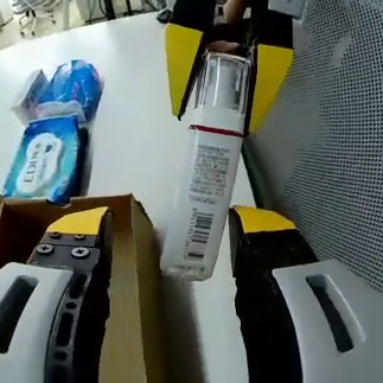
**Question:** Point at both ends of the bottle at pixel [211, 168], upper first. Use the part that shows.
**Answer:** [230, 54] and [184, 278]

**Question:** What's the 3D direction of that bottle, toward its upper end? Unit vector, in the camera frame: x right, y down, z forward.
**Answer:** x=0.20, y=-0.97, z=-0.13

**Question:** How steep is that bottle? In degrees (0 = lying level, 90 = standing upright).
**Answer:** 33°

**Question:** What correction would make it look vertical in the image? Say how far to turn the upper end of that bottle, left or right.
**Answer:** turn it 12° left

